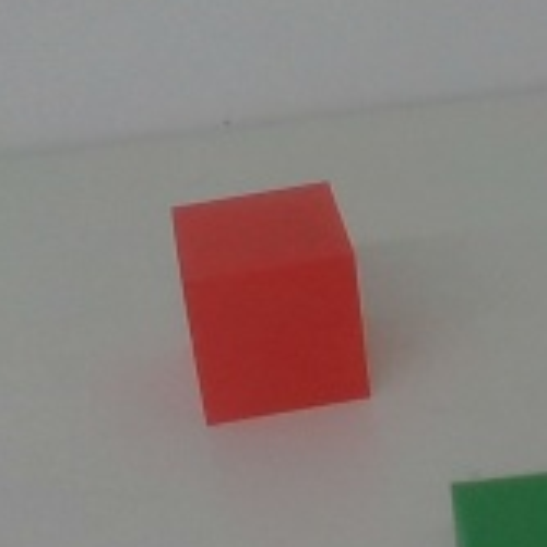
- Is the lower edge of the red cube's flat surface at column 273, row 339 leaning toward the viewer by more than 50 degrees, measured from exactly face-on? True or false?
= false
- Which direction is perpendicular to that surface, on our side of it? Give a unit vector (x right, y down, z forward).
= [0.11, 0.48, -0.87]
